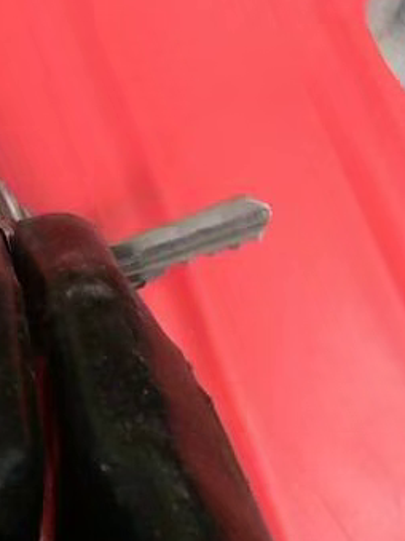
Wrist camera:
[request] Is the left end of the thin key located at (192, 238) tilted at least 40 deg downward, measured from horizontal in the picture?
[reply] No.
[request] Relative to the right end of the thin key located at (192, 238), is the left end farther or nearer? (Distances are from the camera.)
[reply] Nearer.
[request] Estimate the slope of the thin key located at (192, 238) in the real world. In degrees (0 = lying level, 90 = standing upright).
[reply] 5 deg.
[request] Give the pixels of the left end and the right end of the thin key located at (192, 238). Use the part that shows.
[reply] (118, 265) and (270, 209)
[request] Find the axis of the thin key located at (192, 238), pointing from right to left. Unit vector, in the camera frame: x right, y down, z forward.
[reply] x=-0.92, y=0.36, z=-0.19
